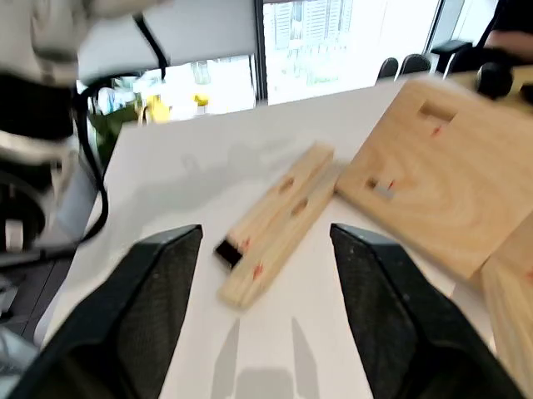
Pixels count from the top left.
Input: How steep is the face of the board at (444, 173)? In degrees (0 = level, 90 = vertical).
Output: 53 degrees
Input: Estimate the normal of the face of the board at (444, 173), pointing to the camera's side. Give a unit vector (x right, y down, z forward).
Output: (-0.64, -0.04, -0.76)
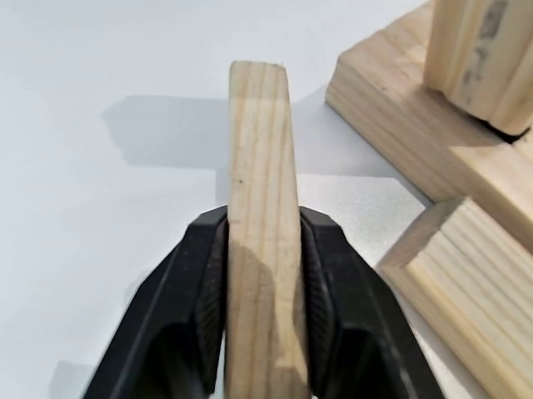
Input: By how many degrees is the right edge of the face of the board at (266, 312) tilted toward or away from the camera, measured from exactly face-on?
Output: 0 degrees
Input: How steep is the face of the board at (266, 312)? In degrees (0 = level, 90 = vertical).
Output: 3 degrees
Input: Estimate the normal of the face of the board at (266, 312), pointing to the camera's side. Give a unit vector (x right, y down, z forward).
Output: (0.00, -0.35, -0.93)
